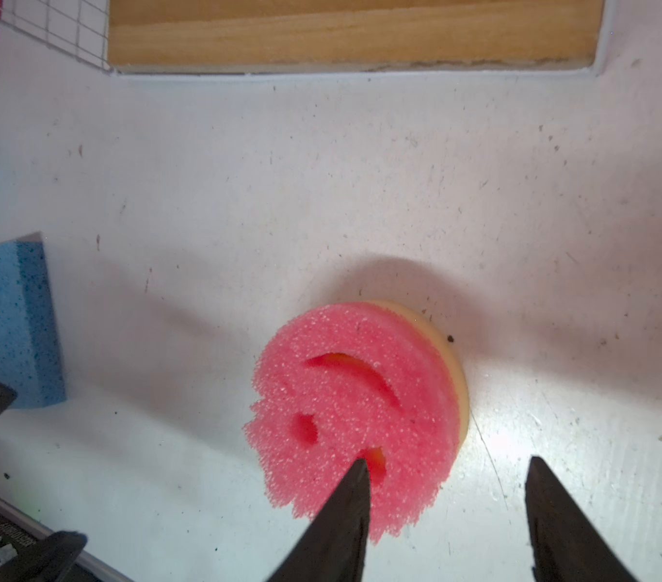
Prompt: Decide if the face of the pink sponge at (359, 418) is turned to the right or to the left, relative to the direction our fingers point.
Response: left

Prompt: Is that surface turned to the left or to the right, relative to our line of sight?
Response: left

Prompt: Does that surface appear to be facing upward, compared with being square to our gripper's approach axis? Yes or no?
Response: yes

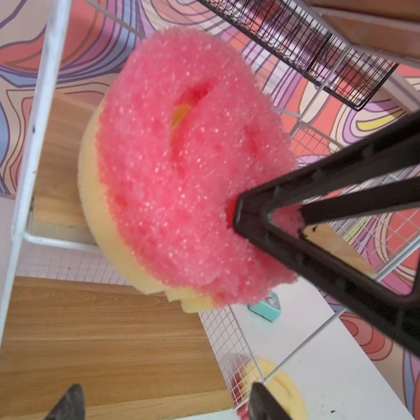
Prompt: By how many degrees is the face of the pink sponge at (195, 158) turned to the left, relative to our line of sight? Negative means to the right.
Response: -43

